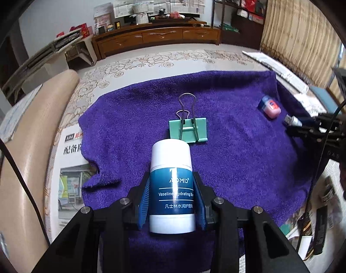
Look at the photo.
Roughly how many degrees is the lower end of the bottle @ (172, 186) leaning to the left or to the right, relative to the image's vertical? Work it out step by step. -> Ends: lower (173, 233); upper (171, 138)
Result: 1 degree right
